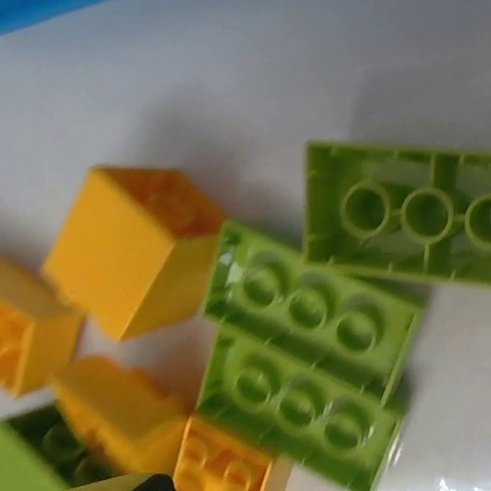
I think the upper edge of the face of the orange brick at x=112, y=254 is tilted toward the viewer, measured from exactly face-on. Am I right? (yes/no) Yes.
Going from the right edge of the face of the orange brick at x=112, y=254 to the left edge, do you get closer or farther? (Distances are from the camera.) Farther.
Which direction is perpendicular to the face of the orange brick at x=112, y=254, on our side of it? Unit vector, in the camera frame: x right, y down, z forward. [-0.55, 0.13, -0.82]
